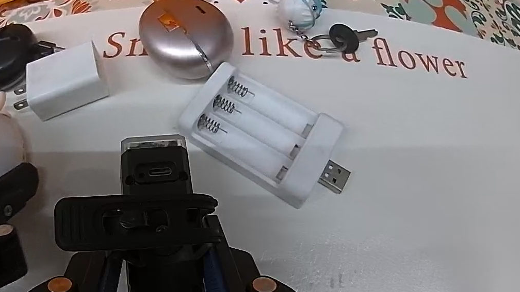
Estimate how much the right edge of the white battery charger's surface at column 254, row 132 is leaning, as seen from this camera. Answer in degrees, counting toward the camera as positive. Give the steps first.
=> Normal (right, down, forward): (0.19, -0.34, -0.92)
Result: -11
